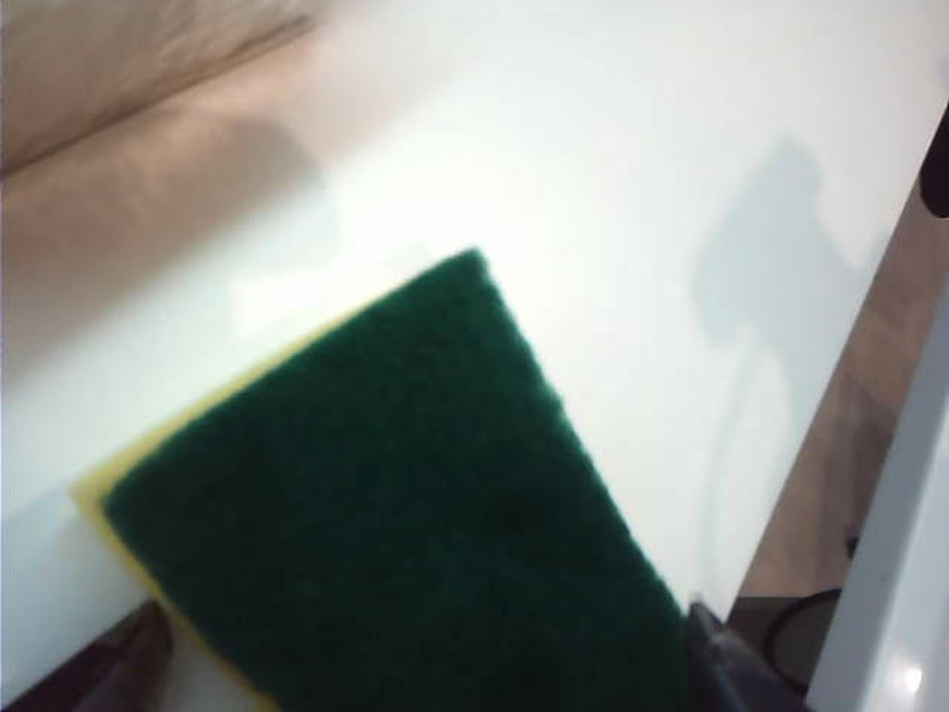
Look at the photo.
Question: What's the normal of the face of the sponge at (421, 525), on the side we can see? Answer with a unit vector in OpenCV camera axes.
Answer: (0.48, -0.23, -0.85)

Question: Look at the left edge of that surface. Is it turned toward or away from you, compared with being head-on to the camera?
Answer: toward

